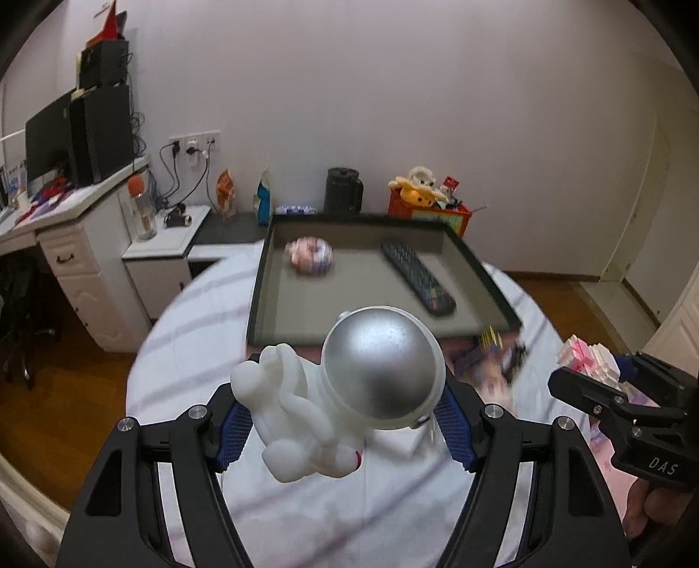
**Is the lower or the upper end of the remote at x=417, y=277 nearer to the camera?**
lower

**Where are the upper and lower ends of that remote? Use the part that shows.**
x=384, y=238 and x=449, y=316

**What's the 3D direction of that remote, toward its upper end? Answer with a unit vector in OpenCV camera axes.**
[-0.41, -0.66, 0.63]

